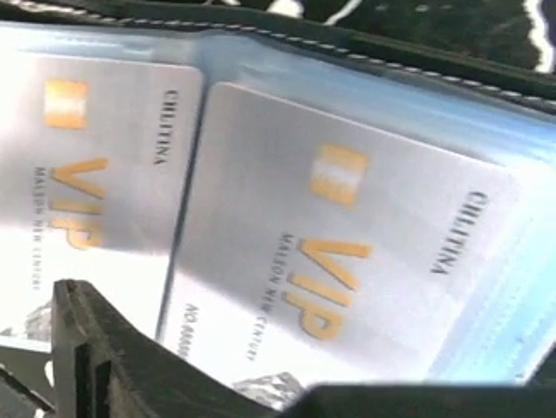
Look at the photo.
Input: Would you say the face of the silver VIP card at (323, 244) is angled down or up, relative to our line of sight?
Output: Down.
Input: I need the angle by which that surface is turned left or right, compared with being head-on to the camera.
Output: 22 deg left.
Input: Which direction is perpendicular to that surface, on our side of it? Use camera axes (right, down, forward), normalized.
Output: x=-0.36, y=0.46, z=-0.81
